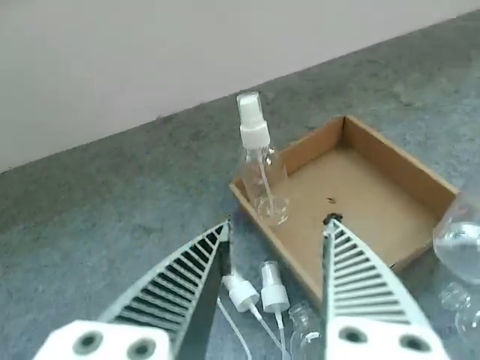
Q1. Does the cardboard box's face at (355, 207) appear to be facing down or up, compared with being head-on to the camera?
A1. Up.

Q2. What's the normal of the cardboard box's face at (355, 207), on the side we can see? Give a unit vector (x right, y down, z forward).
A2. (-0.20, -0.60, -0.77)

